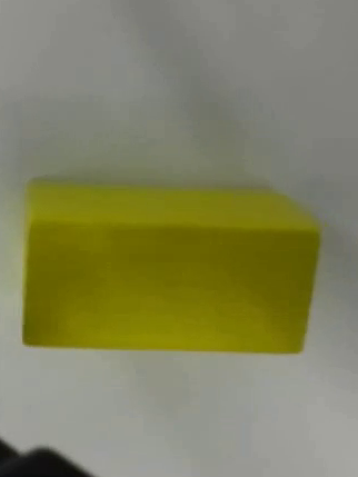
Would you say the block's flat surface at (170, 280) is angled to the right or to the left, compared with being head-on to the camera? right
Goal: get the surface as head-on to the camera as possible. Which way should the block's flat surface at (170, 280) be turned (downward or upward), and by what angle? turn it 21 deg up
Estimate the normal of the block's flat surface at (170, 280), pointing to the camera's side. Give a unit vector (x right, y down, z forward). [0.19, 0.30, -0.93]
